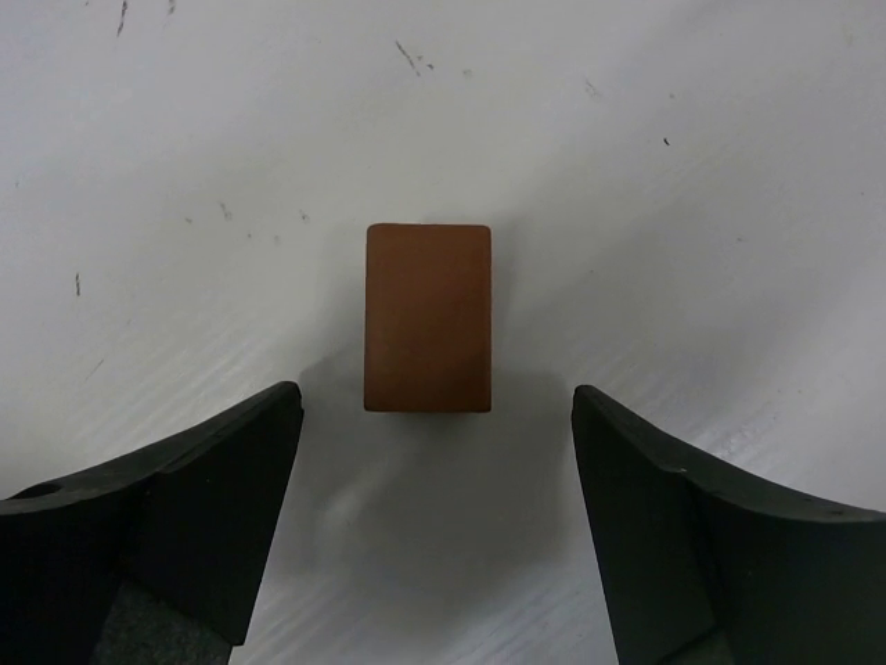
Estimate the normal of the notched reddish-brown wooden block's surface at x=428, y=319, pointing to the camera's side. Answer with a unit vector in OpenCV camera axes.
x=0.01, y=-0.03, z=-1.00
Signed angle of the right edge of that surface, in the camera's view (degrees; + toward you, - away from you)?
1
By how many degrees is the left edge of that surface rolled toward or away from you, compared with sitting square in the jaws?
Toward me by 2 degrees
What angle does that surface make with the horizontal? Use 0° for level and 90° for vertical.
2 degrees
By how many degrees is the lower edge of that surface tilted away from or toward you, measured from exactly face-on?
Toward me by 3 degrees
